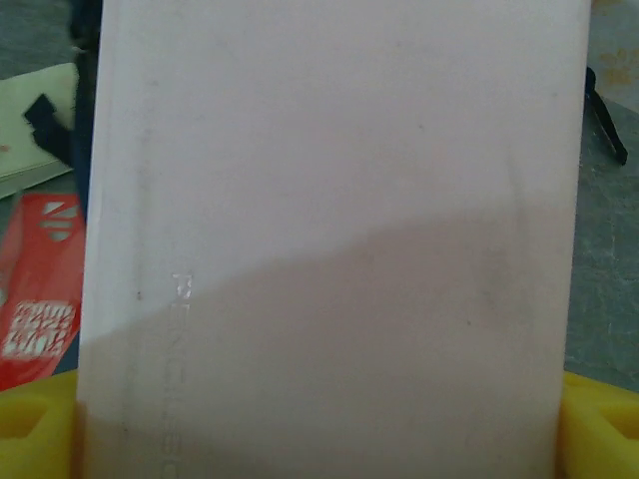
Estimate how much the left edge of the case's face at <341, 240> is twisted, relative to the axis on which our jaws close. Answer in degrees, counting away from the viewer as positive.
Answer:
-1
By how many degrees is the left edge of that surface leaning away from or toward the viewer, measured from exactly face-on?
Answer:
Toward by 4 deg
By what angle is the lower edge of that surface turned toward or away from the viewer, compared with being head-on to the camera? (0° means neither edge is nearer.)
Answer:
Toward by 3 deg
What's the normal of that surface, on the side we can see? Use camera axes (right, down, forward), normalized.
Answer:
x=0.01, y=-0.05, z=-1.00
